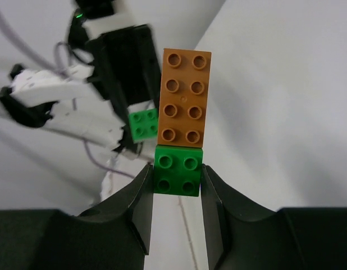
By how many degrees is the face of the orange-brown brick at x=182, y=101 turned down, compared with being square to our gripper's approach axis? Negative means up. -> -40
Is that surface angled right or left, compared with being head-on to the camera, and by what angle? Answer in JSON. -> {"direction": "right", "degrees": 2}
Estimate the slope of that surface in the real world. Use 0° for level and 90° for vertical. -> 65 deg
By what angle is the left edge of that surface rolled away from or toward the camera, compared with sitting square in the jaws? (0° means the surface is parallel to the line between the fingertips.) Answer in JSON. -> {"direction": "toward", "degrees": 1}
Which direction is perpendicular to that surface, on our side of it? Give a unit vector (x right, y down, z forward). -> (-0.01, 0.15, -0.99)
